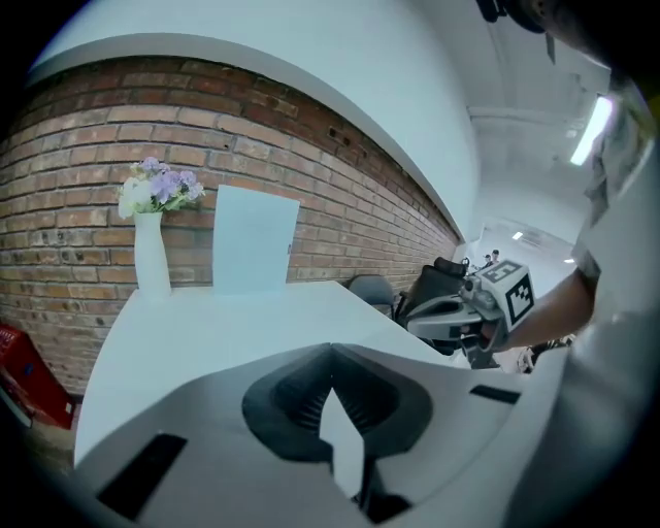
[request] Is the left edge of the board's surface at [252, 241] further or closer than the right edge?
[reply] Closer.
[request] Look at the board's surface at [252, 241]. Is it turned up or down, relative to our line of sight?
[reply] Down.
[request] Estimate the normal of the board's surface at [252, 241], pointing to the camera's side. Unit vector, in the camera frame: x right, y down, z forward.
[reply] [0.58, 0.36, -0.73]
